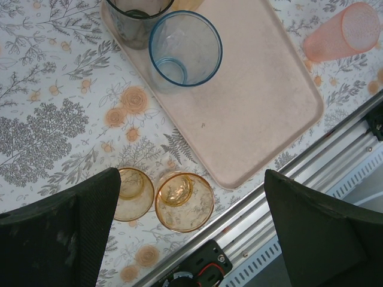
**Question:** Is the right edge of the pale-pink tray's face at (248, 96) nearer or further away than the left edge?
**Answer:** further away

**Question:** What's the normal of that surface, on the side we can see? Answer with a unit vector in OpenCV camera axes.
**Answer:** (0.24, 0.05, -0.97)

